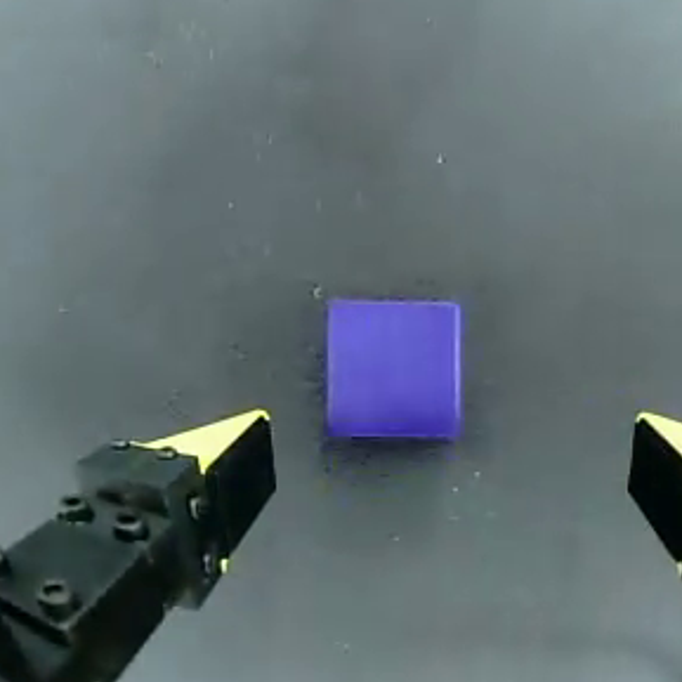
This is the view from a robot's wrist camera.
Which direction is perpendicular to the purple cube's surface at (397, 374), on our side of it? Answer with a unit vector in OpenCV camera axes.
x=-0.10, y=-0.03, z=-0.99

